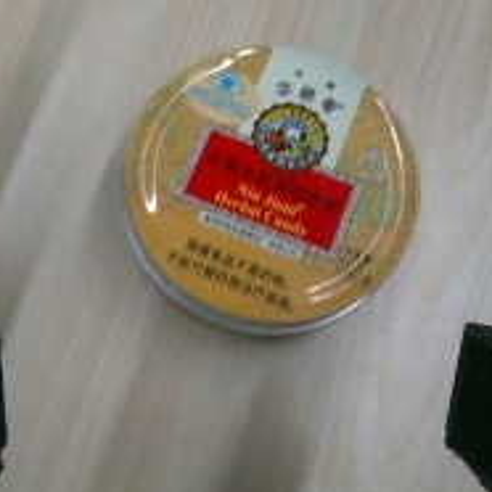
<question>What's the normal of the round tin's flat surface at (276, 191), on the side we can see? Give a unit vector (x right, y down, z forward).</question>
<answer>(0.14, -0.31, -0.94)</answer>
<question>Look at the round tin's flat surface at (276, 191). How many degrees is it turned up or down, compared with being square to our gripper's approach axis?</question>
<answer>Up by 29 degrees</answer>
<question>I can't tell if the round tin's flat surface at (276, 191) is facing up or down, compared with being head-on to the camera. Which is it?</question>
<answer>Up</answer>
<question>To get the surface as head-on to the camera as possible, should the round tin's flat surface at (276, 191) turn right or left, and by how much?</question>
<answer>Turn it left by 12 degrees</answer>
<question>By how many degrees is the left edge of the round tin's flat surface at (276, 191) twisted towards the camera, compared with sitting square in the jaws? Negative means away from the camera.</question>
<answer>2</answer>
